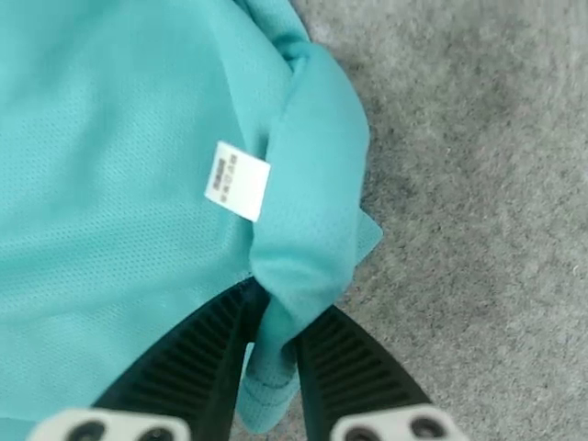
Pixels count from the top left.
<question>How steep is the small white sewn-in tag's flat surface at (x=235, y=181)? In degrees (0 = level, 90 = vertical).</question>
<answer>57°</answer>
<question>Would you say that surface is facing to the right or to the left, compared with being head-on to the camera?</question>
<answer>to the left</answer>
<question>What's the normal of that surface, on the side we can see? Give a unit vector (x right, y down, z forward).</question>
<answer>x=-0.64, y=-0.06, z=-0.76</answer>
